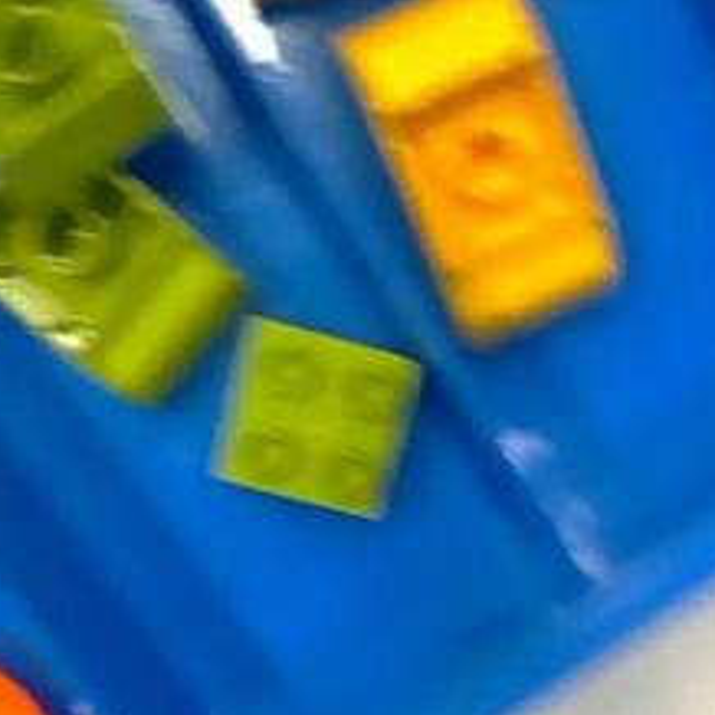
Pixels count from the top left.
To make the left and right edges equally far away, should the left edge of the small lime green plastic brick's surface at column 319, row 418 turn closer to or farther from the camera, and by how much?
Turn it 1° closer to the camera
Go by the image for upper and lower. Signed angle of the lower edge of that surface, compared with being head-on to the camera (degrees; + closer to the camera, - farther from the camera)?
-6
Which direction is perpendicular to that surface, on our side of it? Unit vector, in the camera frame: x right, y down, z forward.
x=0.01, y=0.05, z=-1.00
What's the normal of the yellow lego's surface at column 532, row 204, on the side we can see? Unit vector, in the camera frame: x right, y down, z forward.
x=0.05, y=0.02, z=-1.00
